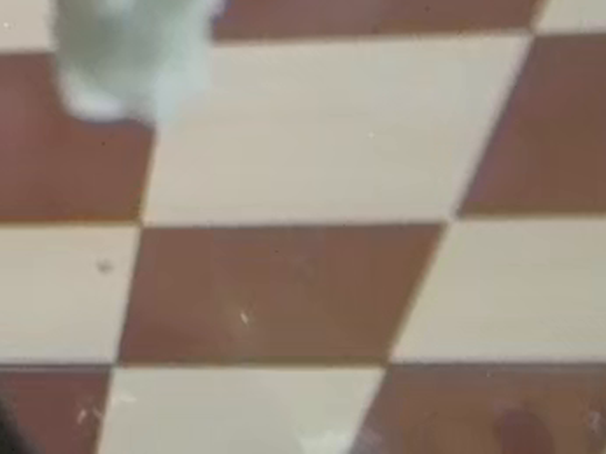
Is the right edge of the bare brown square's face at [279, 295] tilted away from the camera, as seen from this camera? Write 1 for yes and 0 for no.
1
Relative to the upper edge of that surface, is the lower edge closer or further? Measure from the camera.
Further
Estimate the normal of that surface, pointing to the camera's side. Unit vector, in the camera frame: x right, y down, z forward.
x=0.25, y=0.88, z=-0.40
